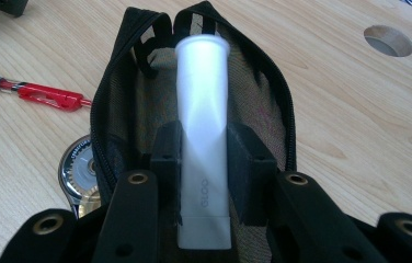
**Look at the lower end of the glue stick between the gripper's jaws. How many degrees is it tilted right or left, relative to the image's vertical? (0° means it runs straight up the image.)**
2° right

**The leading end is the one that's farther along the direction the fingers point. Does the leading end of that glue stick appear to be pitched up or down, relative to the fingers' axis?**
up

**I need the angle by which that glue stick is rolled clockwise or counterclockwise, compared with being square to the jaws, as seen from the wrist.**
1° counterclockwise

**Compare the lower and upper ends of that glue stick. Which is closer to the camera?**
lower

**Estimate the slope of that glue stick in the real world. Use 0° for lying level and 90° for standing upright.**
18°

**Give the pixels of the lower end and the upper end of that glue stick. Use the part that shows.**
<206, 249> and <200, 34>

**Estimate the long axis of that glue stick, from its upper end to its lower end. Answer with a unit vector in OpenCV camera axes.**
x=0.03, y=0.98, z=-0.18

